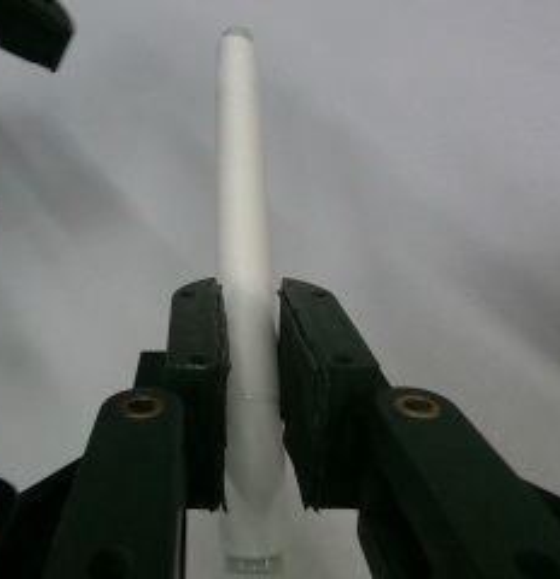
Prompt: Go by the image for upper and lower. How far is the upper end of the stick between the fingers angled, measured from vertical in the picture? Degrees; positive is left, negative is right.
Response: 3

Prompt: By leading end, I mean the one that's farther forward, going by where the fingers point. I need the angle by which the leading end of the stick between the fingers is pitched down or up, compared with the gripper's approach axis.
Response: 46 deg up

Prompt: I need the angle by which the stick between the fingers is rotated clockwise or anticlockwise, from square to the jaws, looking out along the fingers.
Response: 1 deg anticlockwise

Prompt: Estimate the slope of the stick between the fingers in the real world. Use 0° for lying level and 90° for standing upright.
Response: 3 deg

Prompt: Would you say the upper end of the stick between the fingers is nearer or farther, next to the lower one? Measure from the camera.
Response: farther

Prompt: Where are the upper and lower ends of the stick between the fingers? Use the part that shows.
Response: (231, 28) and (262, 572)

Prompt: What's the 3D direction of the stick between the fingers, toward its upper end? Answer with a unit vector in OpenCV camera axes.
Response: x=-0.08, y=-0.90, z=0.44

